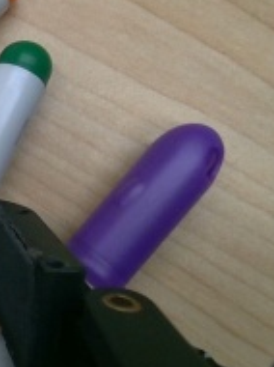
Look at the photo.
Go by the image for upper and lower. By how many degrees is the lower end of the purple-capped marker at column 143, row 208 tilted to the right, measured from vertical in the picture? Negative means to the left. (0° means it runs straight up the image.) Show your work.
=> Ends: lower column 85, row 281; upper column 208, row 127
Result: -39
